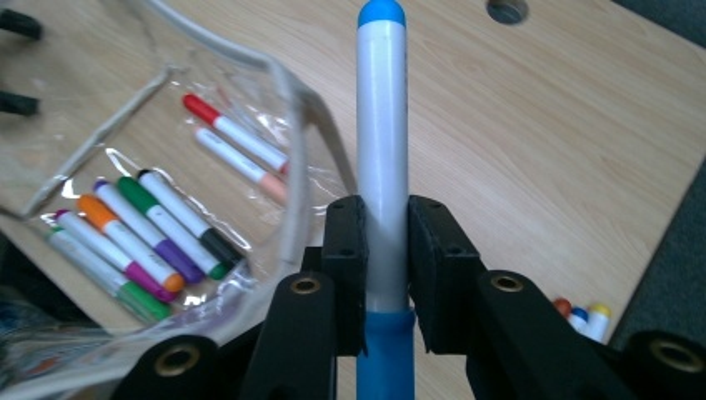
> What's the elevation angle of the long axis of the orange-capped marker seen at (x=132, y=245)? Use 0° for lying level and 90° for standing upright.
2°.
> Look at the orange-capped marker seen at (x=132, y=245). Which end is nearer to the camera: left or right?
Right.
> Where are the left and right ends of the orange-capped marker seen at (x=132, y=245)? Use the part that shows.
(x=79, y=198) and (x=180, y=288)
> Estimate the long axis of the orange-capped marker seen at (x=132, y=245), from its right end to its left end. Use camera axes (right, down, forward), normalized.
x=-0.80, y=-0.57, z=0.21
